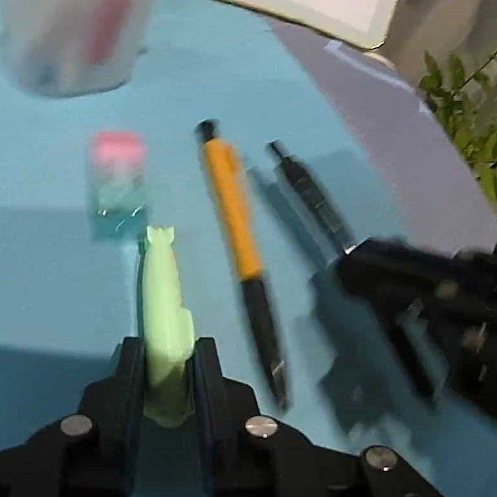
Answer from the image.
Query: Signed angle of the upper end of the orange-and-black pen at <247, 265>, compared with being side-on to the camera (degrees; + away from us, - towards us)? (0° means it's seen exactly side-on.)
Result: 23
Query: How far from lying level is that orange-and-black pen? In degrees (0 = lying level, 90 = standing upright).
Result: 0°
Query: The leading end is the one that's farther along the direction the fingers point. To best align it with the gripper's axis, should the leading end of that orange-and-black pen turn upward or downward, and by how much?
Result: turn it down by 50°
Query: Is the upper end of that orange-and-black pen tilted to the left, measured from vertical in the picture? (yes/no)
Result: yes
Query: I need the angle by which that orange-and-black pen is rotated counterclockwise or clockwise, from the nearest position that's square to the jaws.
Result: CCW by 12°
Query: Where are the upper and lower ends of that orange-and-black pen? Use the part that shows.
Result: <207, 119> and <281, 411>
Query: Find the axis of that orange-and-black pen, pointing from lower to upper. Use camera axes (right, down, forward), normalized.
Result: x=-0.24, y=-0.90, z=0.37
